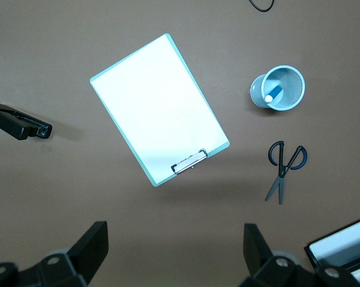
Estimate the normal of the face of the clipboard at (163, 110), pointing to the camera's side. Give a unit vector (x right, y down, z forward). x=-0.06, y=0.12, z=-0.99
